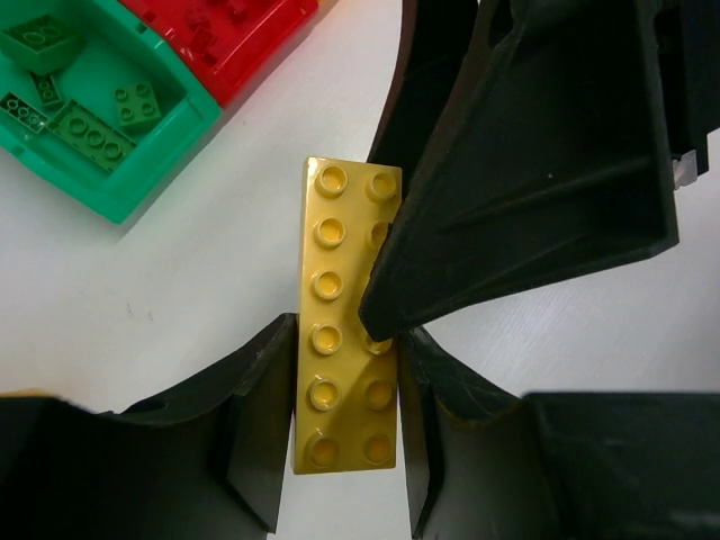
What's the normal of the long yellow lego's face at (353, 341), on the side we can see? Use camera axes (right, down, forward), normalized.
(0.20, -0.10, -0.97)
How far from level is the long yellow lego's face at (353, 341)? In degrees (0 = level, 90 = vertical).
4°
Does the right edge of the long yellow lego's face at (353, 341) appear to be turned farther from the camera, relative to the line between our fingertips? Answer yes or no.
yes
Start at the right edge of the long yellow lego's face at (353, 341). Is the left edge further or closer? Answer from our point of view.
closer
